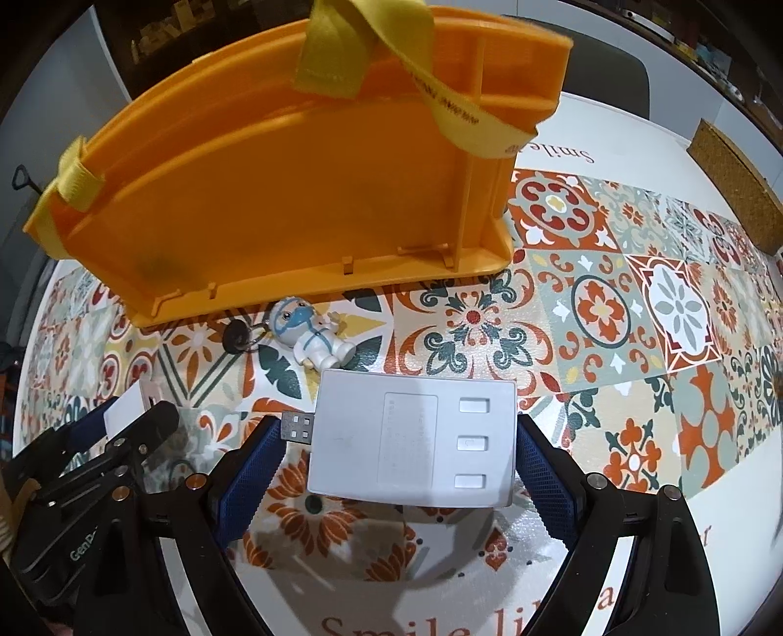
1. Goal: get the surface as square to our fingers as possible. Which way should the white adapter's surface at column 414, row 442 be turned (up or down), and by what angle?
Turn it down by 34°
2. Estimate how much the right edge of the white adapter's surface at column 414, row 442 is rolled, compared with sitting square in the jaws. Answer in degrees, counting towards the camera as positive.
3
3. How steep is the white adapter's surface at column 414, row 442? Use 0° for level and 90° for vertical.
4°
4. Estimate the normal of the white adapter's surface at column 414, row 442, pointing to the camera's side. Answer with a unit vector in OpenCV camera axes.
x=-0.06, y=-0.39, z=-0.92
